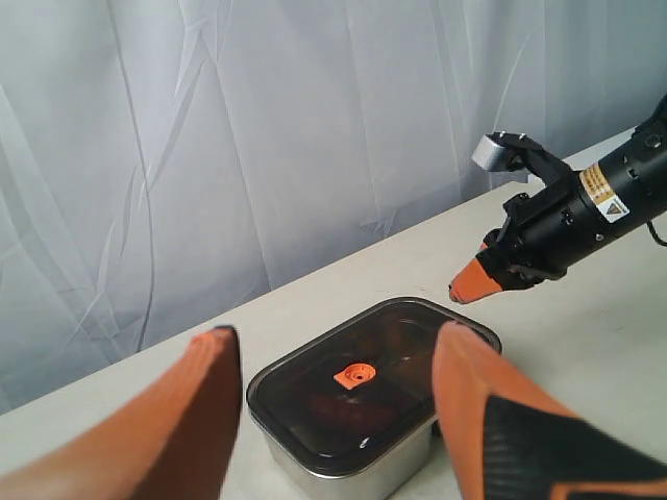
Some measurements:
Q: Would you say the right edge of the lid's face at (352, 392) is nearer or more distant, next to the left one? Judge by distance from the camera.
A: nearer
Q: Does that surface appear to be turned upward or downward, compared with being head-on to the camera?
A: up
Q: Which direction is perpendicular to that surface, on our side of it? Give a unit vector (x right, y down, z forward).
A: [-0.16, -0.91, -0.39]
